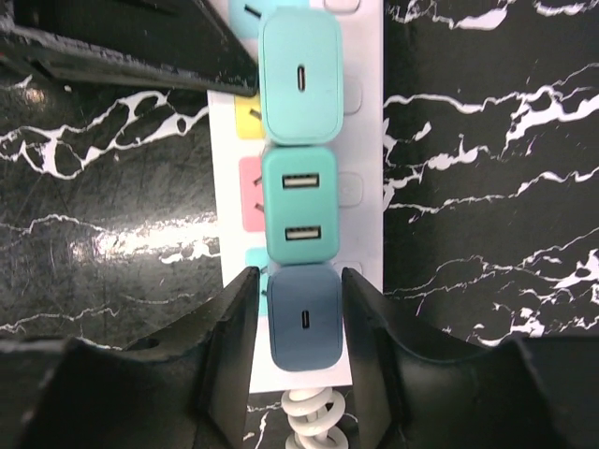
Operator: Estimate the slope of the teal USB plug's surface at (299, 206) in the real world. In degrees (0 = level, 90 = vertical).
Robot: 5°
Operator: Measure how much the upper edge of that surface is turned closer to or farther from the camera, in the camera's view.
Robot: 6° closer
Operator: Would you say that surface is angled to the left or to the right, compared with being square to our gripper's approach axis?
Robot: Right
